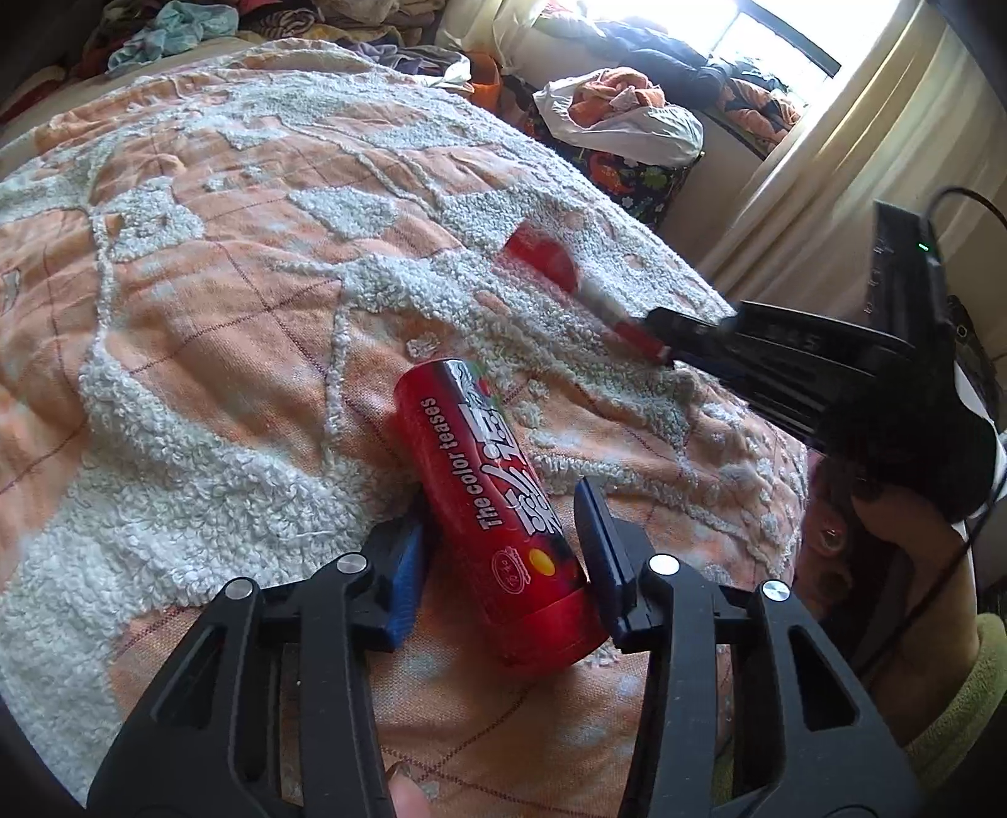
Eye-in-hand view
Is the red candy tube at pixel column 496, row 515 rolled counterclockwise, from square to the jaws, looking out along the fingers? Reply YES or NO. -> YES
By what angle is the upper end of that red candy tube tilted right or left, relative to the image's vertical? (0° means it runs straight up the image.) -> Left by 25 degrees.
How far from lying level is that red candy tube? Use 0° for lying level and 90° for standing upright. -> 4 degrees.
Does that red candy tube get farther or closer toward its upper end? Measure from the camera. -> Farther.
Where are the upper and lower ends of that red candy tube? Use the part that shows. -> column 427, row 360 and column 571, row 666
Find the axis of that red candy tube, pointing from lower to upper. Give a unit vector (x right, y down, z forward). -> [-0.42, -0.82, 0.40]
